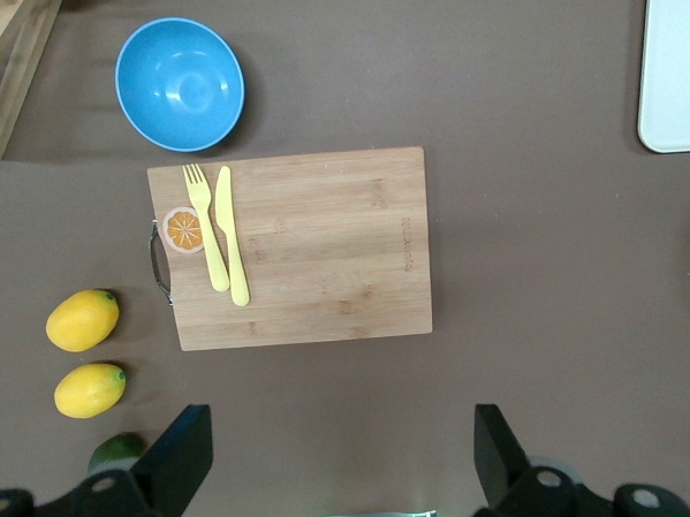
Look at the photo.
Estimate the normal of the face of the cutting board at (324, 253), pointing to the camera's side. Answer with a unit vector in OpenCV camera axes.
[-0.04, 0.25, -0.97]
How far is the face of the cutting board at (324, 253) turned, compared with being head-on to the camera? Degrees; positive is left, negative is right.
5
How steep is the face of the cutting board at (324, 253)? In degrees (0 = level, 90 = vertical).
0 degrees
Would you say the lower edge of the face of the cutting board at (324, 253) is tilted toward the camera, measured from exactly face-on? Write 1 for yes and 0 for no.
0
